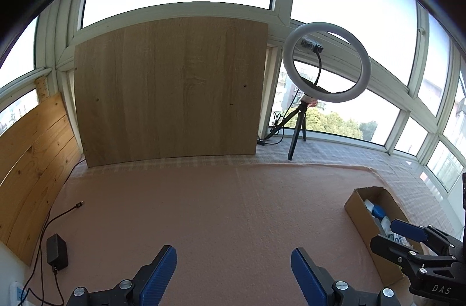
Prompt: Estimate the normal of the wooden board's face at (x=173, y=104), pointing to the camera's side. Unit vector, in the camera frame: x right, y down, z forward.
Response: x=0.18, y=0.37, z=-0.91

